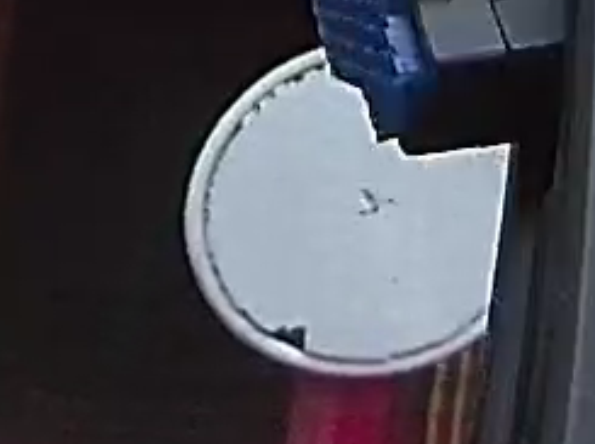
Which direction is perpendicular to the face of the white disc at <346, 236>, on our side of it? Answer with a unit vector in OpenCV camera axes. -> [0.02, 0.00, -1.00]
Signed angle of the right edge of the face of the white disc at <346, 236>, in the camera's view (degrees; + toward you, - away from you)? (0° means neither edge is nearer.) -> -3
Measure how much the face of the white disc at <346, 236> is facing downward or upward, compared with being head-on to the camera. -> down by 1 deg
